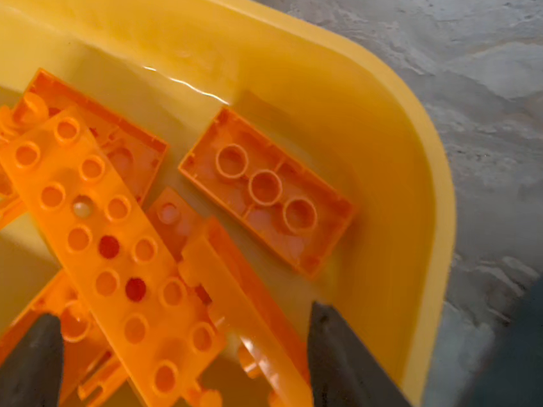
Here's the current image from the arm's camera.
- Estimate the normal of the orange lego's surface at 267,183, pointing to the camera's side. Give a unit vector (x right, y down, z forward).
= (0.06, -0.06, -1.00)
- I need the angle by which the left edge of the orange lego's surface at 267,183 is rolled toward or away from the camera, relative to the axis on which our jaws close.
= away by 9 degrees
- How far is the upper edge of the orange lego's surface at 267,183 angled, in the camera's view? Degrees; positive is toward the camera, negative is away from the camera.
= -6
